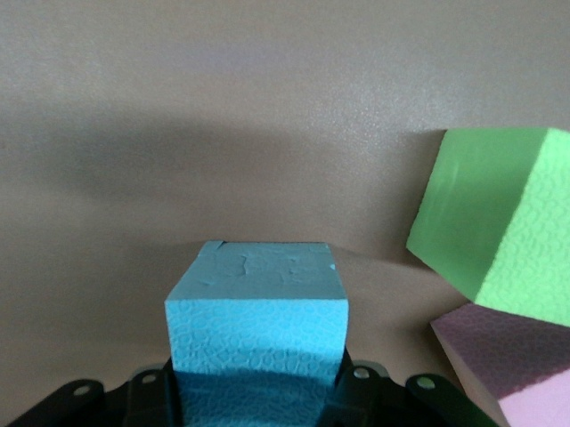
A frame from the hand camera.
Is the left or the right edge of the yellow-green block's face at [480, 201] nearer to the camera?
Right.
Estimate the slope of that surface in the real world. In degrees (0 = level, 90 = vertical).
87°.
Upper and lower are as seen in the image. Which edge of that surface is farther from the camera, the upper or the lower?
Upper.
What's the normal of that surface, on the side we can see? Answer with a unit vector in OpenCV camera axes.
x=-0.96, y=-0.23, z=-0.13
